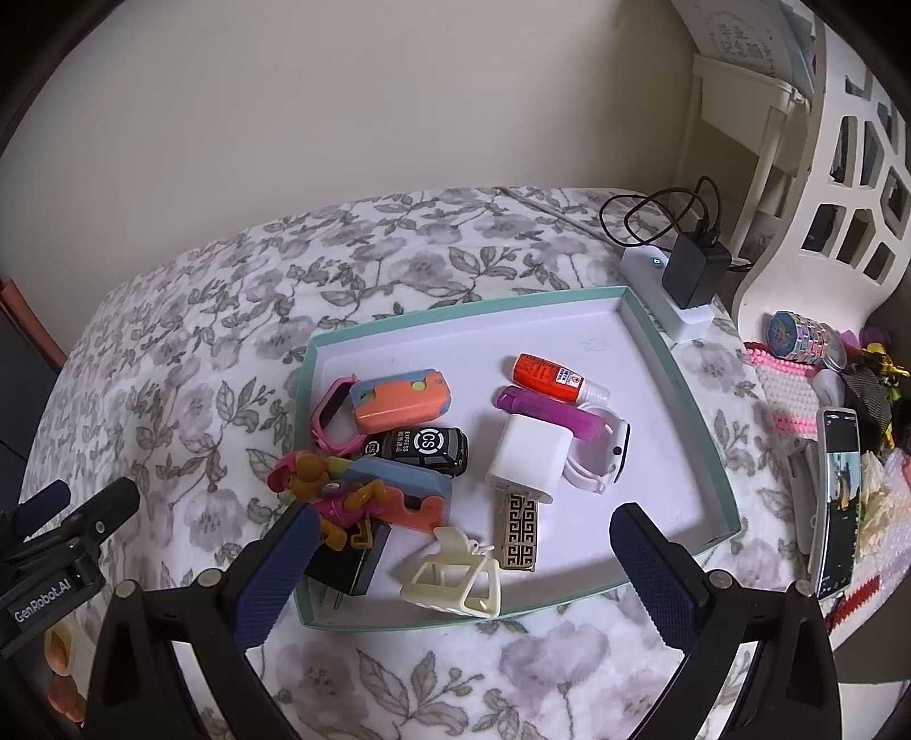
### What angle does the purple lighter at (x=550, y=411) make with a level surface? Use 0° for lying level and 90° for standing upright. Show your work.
Ends: left (x=498, y=391); right (x=603, y=432)
Axis, right to left (right, down, forward): x=-0.68, y=-0.24, z=0.69
Up: x=-0.10, y=-0.58, z=-0.81
Result: 20°

